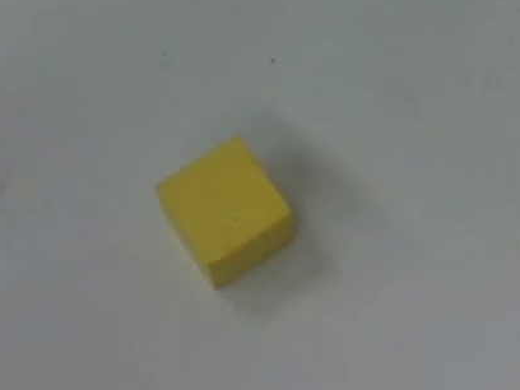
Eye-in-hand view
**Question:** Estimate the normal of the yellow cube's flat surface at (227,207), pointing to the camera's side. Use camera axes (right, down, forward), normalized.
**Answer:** (-0.01, -0.28, -0.96)

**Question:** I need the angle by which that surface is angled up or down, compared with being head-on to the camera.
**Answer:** Up by 15 degrees

